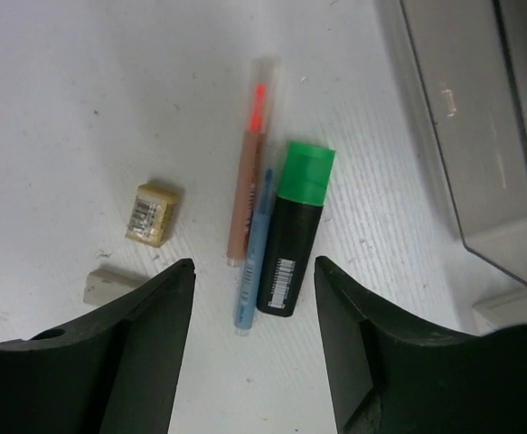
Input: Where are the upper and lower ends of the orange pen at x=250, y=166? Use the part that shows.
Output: x=268, y=58 and x=233, y=266
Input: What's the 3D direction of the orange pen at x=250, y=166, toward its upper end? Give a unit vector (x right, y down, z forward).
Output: [0.17, -0.97, -0.19]
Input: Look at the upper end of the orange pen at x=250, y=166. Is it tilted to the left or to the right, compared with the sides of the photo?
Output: right
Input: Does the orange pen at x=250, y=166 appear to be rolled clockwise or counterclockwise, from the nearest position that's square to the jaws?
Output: CW
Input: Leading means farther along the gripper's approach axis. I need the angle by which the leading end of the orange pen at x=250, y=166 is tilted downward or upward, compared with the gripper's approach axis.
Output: 51 deg up
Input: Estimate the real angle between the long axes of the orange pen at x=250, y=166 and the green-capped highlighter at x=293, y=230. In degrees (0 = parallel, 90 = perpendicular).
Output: 4 deg
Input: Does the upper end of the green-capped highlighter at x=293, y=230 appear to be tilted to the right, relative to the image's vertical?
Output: yes
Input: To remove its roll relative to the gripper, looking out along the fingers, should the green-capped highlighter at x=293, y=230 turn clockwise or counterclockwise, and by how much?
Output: turn it 15 deg CCW
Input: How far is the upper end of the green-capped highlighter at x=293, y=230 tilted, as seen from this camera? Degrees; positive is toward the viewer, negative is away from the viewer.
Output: 16
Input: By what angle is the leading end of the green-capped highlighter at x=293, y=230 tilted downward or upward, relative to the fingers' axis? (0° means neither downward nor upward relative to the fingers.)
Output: 55 deg up
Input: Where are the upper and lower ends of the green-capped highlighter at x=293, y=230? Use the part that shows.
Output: x=313, y=145 and x=272, y=314
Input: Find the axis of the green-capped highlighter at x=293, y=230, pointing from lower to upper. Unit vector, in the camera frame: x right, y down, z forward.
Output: [0.21, -0.95, -0.25]
